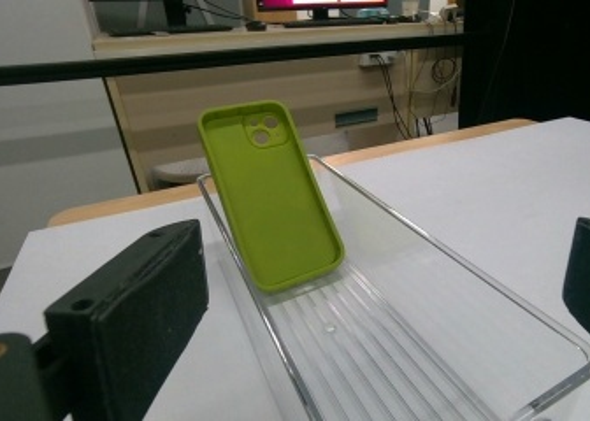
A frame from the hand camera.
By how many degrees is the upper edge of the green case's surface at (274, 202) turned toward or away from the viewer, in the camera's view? Away by 23 degrees.
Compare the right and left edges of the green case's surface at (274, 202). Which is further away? Right.
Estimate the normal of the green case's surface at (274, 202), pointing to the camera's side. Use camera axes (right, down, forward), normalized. [0.18, -0.38, -0.91]
